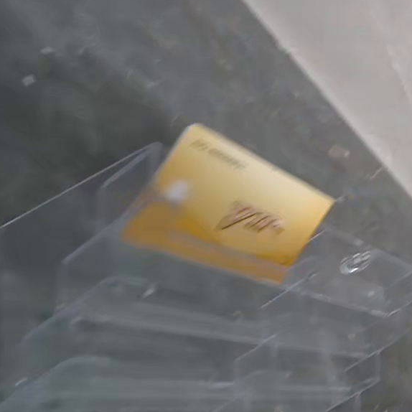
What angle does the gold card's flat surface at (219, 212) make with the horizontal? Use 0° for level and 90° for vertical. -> 56°
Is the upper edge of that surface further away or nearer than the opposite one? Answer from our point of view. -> nearer
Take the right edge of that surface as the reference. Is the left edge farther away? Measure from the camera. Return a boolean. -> false
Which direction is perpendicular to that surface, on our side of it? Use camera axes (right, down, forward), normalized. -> (0.34, 0.50, -0.80)
